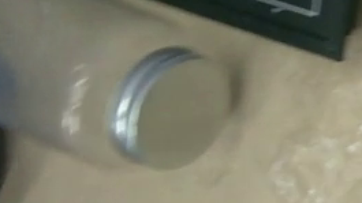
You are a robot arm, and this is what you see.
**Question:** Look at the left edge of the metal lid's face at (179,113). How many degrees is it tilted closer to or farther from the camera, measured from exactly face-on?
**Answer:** 45° closer

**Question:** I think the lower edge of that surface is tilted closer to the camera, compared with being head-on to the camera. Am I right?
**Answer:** Nope

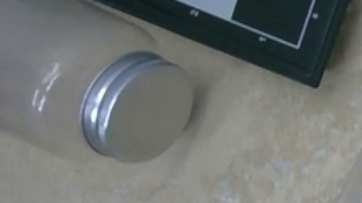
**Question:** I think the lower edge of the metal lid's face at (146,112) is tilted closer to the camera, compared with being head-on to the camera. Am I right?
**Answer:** Nope

